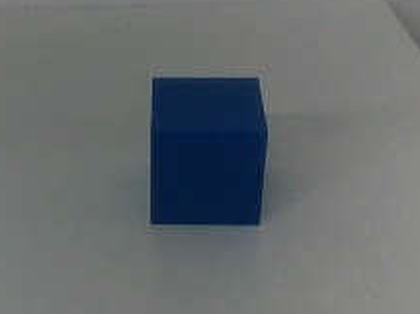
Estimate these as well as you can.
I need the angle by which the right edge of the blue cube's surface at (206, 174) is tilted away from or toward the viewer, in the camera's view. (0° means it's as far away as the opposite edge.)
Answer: Away from the viewer by 2 degrees
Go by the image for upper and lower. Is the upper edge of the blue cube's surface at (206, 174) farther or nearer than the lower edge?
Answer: Nearer
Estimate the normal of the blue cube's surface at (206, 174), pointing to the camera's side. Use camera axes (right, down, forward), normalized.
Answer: [0.04, 0.56, -0.83]
